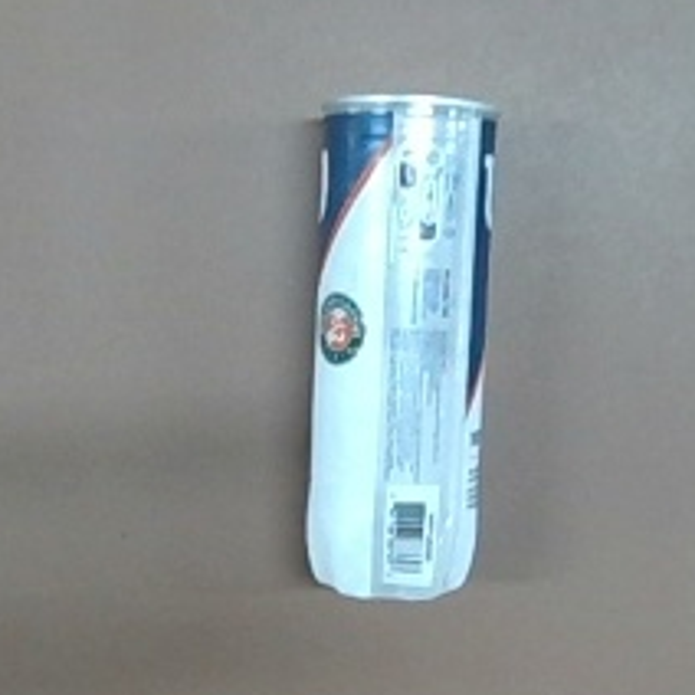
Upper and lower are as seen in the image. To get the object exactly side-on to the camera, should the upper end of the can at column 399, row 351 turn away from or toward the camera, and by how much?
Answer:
Turn it away from the camera by 7 deg.
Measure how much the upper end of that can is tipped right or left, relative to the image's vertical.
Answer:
Right by 3 deg.
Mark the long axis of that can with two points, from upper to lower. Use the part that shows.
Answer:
column 415, row 96 and column 385, row 597
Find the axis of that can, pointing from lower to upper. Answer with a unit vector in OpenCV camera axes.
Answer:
[0.05, -0.99, -0.12]
